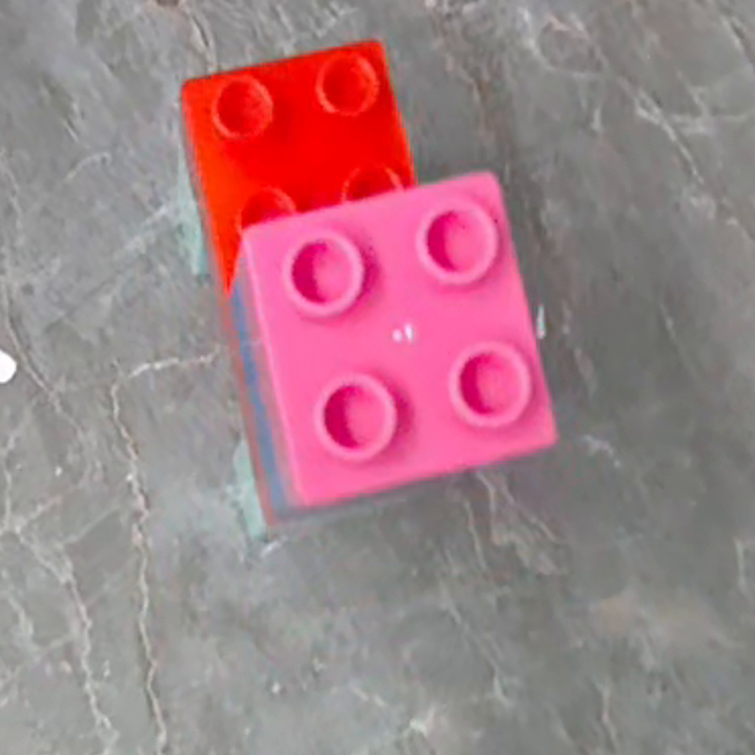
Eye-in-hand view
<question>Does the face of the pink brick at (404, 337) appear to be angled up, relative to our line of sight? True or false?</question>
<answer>True.</answer>
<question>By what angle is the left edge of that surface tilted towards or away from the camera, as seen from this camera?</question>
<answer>9° towards the camera.</answer>
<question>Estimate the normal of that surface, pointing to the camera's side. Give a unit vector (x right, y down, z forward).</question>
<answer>(0.13, -0.15, -0.98)</answer>
